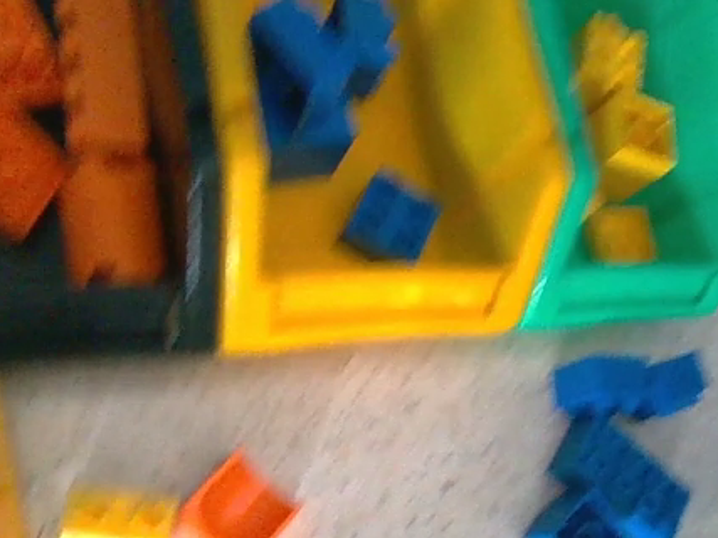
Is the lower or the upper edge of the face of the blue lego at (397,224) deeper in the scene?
the upper edge
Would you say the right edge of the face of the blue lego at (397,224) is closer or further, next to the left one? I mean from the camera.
further
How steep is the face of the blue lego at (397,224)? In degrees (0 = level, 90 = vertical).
5°
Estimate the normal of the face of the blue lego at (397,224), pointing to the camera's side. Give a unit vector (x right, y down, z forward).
[0.28, -0.34, -0.90]
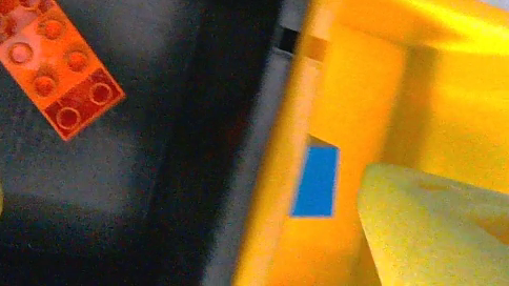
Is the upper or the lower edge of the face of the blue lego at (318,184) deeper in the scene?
the lower edge
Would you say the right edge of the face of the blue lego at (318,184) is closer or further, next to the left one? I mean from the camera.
further
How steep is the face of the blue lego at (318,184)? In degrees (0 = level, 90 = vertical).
2°
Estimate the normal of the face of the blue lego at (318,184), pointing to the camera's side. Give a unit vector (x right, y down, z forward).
[0.43, 0.24, -0.87]
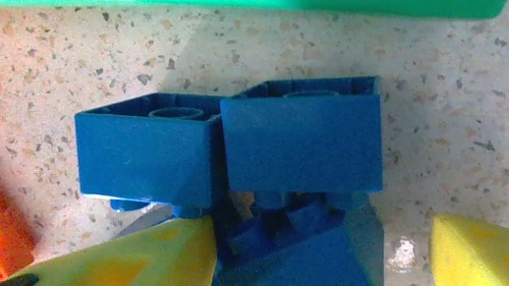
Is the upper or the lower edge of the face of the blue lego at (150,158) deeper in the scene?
the lower edge
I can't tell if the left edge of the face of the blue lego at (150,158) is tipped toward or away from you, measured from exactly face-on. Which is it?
away from me
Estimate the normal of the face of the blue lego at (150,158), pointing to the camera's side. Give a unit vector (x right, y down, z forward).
[-0.31, 0.28, -0.91]
